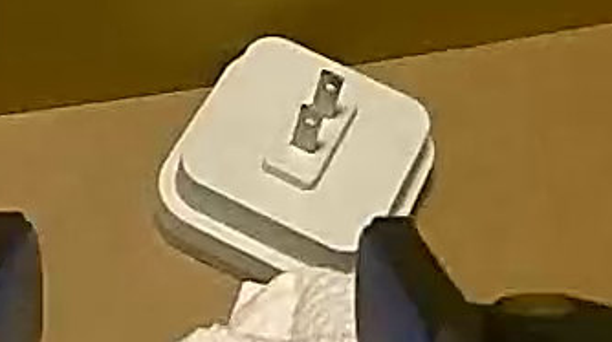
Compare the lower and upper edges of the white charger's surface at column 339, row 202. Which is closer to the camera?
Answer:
Lower
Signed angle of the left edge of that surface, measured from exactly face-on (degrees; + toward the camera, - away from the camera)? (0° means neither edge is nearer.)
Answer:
15
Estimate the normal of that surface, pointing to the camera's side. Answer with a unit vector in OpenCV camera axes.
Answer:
x=0.21, y=-0.46, z=-0.86
